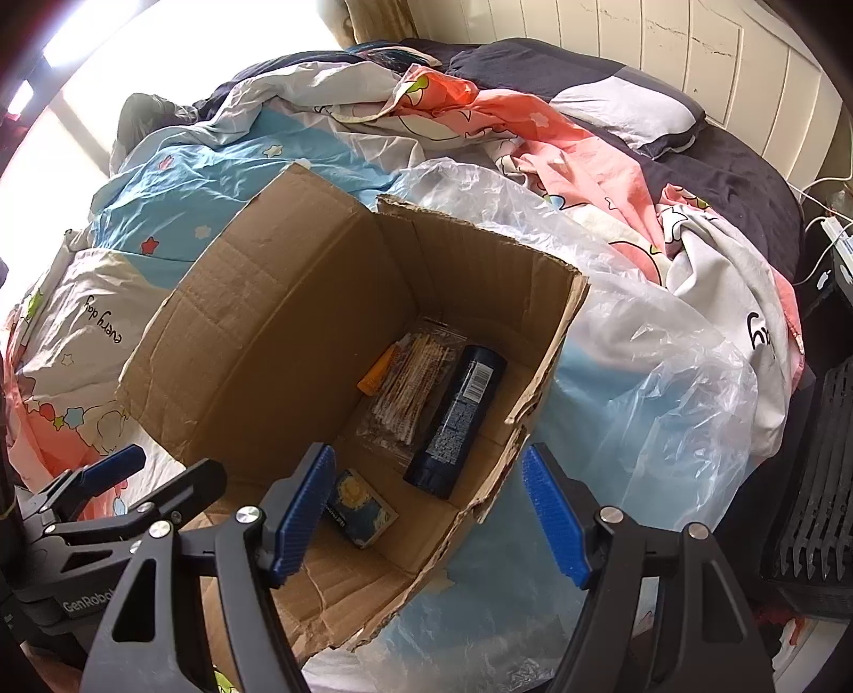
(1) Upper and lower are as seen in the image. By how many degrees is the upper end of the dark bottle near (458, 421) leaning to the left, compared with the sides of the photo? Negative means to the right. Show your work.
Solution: Ends: upper (490, 349); lower (425, 491)
Result: -25
